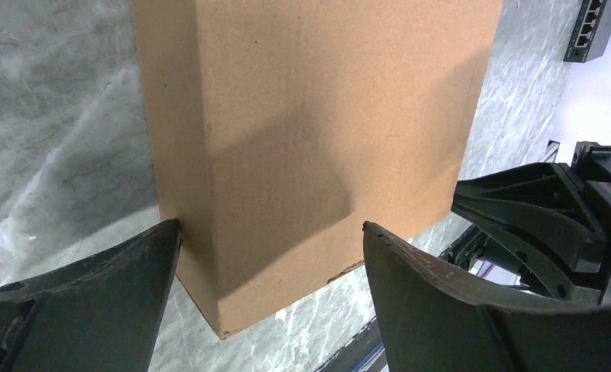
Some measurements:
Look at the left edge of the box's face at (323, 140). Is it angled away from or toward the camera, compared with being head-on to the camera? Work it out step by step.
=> Normal (right, down, forward): (0.63, 0.35, -0.69)
Result: Toward the camera
